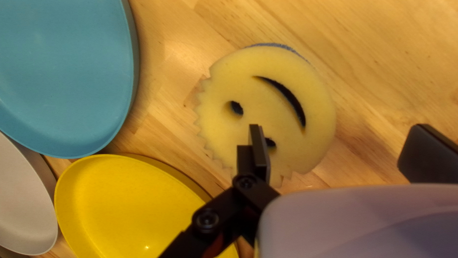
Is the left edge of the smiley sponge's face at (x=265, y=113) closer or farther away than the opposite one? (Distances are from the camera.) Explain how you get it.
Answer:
Normal (right, down, forward): x=-0.34, y=0.39, z=-0.85
Result: farther away
